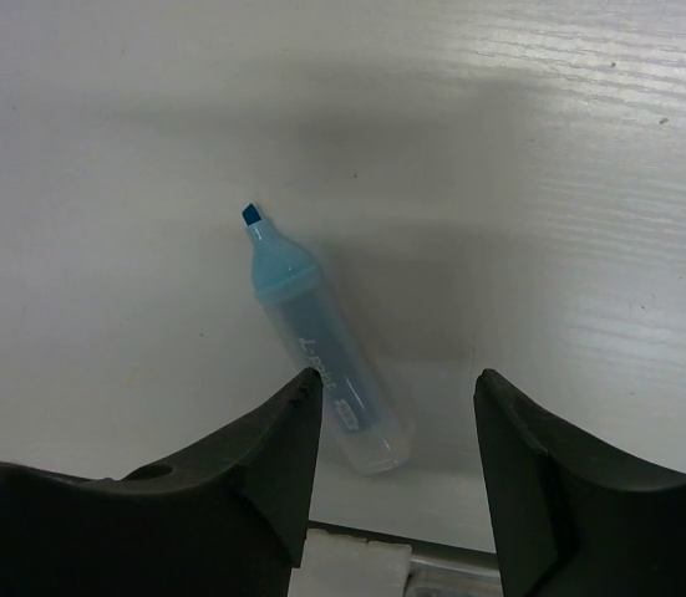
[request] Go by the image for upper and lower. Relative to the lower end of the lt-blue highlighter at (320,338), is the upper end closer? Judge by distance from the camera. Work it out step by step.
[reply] Ends: upper (248,206); lower (392,469)
Axis, lower to upper (right, down, forward): [-0.46, -0.87, -0.18]
Result: Yes.
